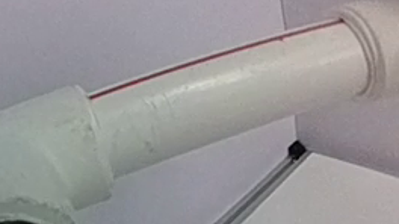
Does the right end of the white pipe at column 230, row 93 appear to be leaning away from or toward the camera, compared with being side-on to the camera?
Away from the camera

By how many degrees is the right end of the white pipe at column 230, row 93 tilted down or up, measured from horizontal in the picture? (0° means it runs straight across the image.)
Up by 18 deg

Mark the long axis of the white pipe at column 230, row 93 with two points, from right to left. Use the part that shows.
column 364, row 54 and column 97, row 138

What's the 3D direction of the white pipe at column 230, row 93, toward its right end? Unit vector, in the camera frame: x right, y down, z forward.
x=0.88, y=-0.31, z=0.36

